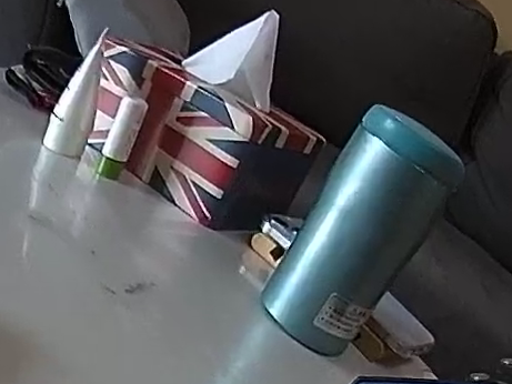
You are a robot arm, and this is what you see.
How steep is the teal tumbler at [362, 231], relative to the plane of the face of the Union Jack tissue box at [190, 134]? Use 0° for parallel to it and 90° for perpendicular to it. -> 1 degree.
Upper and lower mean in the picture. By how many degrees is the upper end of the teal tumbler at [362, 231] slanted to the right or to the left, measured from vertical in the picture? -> Right by 30 degrees.
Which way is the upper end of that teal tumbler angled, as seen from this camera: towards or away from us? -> Towards.
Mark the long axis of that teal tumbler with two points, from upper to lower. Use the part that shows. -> [422, 125] and [297, 338]
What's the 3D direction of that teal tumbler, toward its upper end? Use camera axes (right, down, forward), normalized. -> x=0.44, y=-0.86, z=-0.26
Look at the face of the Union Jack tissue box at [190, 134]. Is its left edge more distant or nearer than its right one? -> More distant.
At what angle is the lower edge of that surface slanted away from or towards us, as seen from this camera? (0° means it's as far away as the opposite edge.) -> Towards by 4 degrees.
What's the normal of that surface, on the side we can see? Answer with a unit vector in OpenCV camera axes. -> x=-0.51, y=-0.01, z=-0.86
